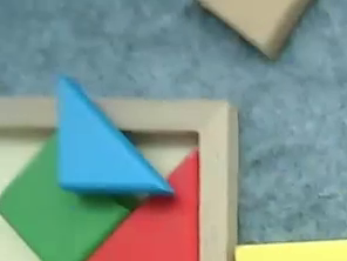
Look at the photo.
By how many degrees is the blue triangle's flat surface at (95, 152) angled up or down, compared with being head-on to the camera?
15° up

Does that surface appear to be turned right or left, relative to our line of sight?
Left

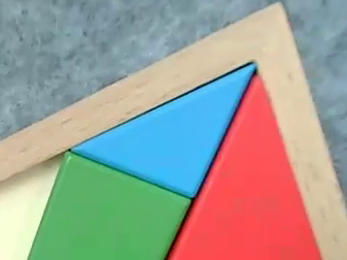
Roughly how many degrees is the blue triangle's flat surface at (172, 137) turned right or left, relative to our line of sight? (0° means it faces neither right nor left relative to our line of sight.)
5° right

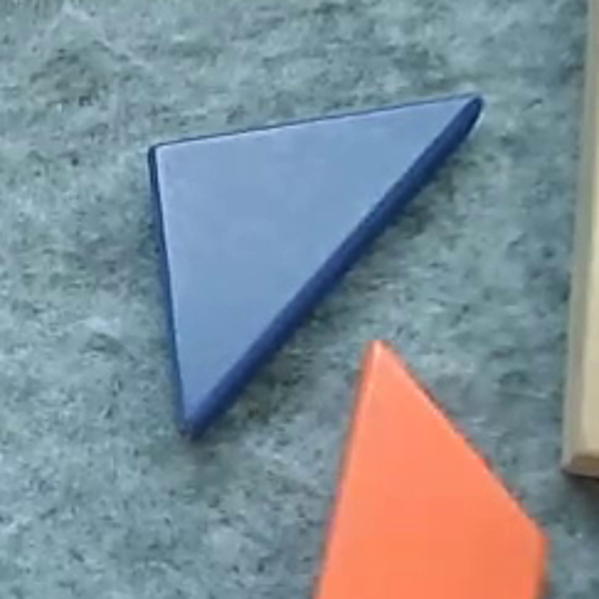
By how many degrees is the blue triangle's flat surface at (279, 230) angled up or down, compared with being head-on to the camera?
27° up

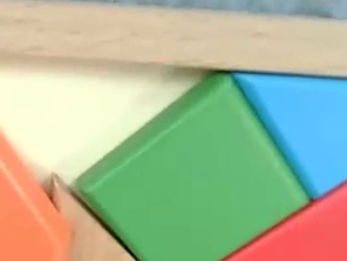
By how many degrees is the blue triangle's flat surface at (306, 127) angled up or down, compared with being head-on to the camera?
17° down

